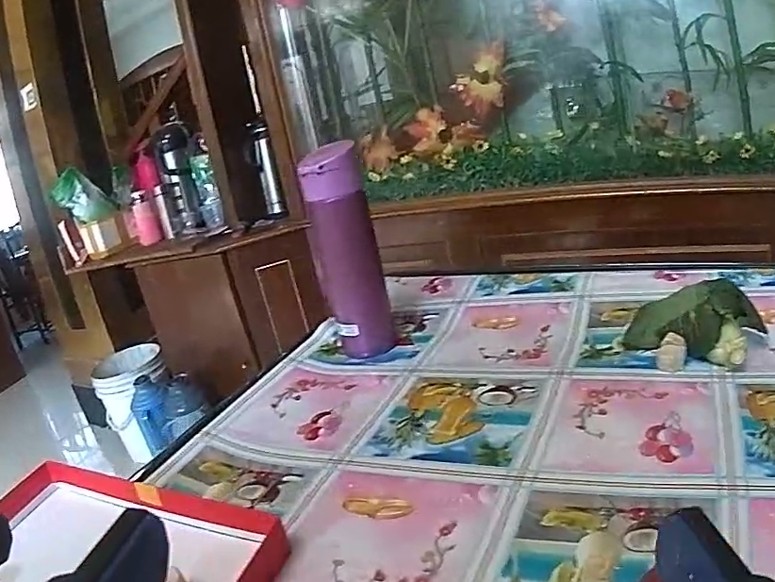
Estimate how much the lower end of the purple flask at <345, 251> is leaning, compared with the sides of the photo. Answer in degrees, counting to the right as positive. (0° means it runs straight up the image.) 12
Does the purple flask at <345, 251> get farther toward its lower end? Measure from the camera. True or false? True
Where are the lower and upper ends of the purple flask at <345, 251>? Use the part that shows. <368, 358> and <323, 145>
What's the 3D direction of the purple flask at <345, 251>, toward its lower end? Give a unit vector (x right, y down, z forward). x=0.18, y=0.94, z=0.30
